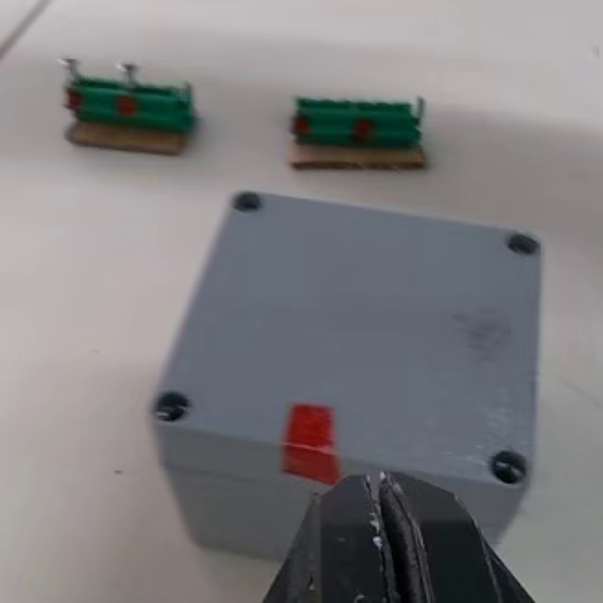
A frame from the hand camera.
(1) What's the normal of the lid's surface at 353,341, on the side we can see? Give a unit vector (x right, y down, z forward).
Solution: (0.01, -0.69, -0.72)
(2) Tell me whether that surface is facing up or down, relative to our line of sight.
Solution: Up.
